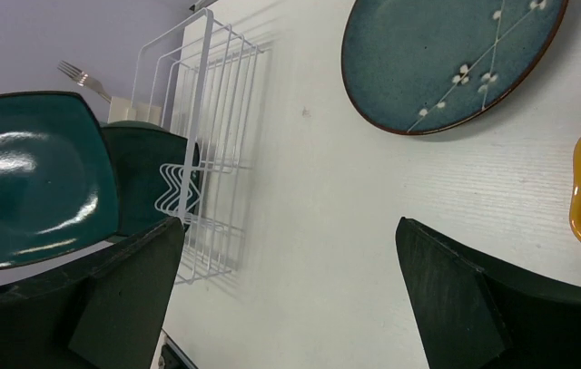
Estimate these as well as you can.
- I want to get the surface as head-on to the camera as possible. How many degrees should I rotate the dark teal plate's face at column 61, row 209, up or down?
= turn it up by 6 degrees
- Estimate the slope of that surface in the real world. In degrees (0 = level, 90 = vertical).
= 67 degrees
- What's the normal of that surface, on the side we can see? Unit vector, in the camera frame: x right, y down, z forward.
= [0.29, 0.04, -0.96]
